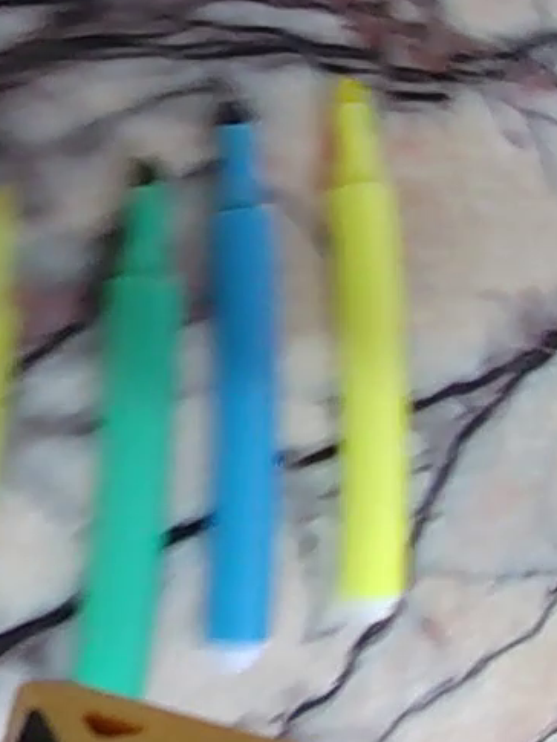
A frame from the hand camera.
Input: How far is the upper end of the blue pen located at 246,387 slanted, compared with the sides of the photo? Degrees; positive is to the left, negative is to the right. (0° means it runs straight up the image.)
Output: 0
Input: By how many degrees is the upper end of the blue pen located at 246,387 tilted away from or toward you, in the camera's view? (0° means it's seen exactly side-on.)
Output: away from me by 5 degrees
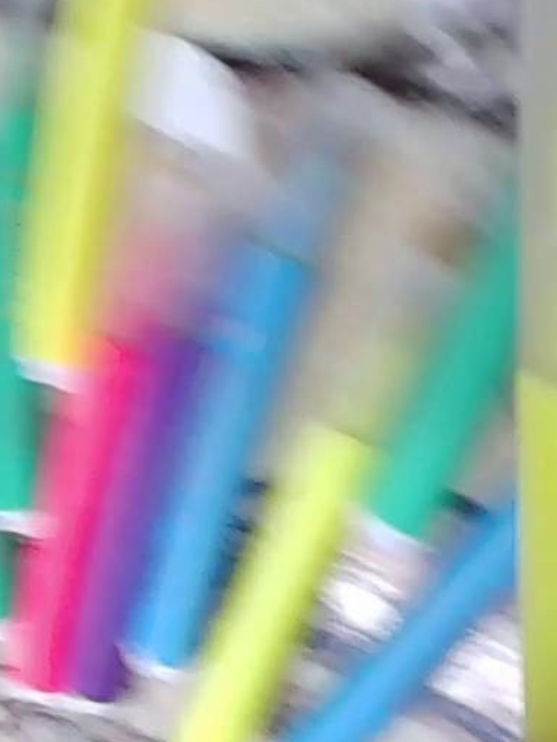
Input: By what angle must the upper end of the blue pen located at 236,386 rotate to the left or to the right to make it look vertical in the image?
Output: turn it to the left by 18 degrees
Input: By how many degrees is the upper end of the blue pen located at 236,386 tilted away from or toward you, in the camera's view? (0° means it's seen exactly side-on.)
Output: toward me by 15 degrees
